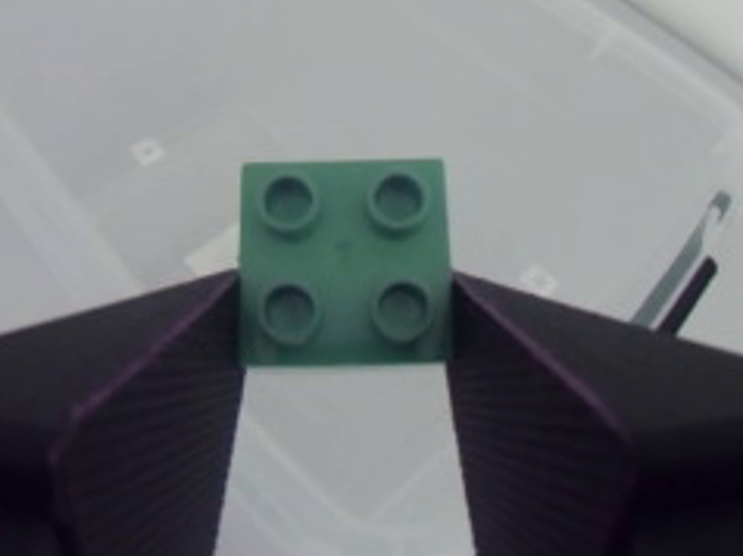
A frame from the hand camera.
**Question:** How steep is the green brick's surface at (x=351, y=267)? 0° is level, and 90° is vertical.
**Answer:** 23°

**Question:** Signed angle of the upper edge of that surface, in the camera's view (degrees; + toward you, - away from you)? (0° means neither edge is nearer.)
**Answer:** -8

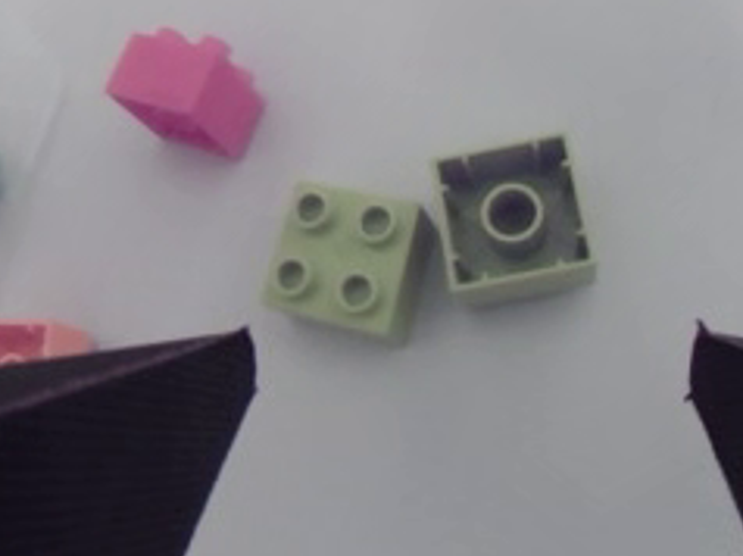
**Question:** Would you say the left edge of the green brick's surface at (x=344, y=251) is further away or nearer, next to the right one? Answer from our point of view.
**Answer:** Further away

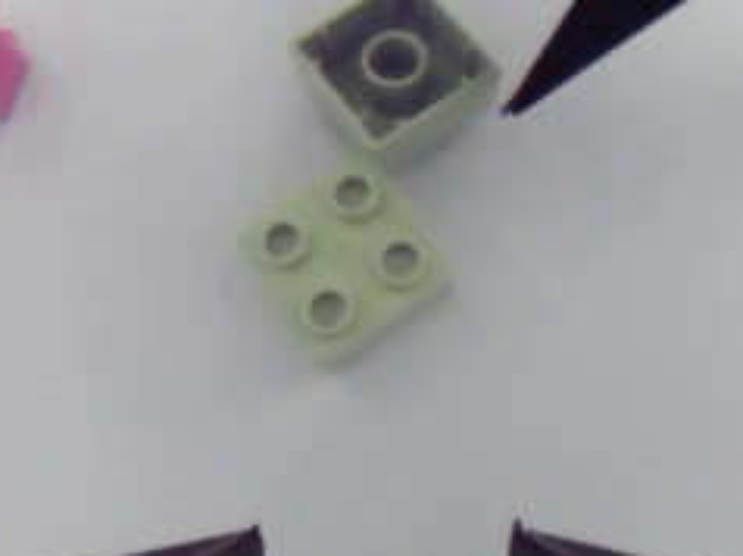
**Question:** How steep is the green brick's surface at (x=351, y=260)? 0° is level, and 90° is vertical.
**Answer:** 0°

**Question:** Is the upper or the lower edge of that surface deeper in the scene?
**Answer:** The upper edge

